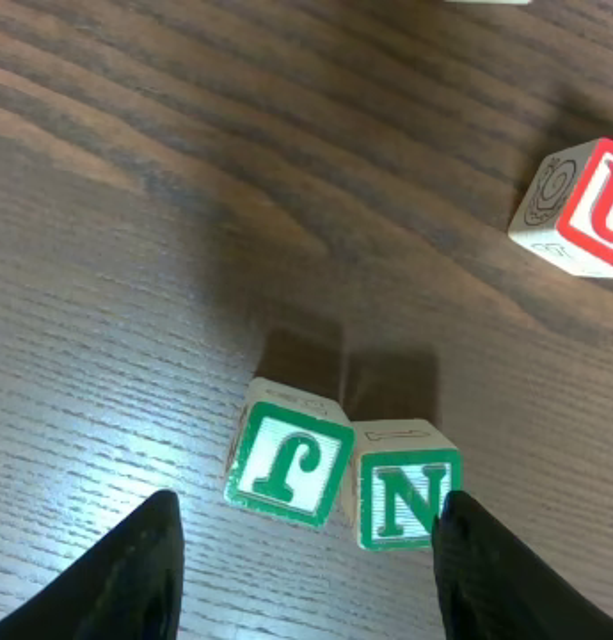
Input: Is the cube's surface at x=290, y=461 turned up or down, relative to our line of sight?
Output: down
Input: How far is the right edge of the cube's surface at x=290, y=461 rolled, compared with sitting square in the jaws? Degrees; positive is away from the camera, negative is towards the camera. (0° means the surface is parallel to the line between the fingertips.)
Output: 5
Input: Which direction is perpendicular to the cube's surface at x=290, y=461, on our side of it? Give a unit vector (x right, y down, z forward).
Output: x=0.09, y=0.11, z=-0.99
